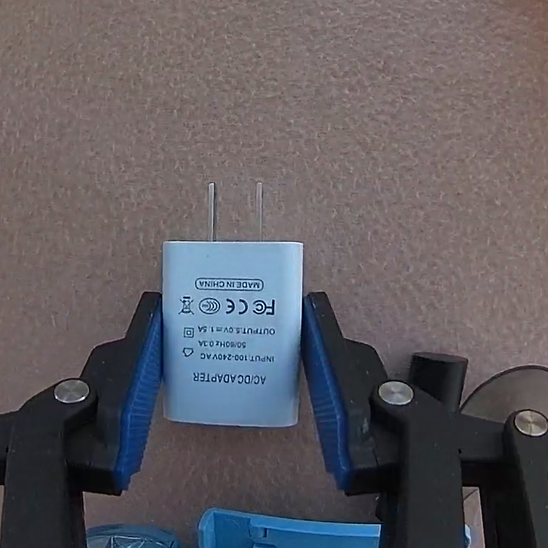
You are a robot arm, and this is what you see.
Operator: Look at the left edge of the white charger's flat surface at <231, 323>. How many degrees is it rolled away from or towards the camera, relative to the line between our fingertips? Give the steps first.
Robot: Normal (right, down, forward): x=-0.02, y=0.05, z=-1.00
Line between the fingertips: x=1.00, y=-0.01, z=0.09
Result: away by 6 degrees
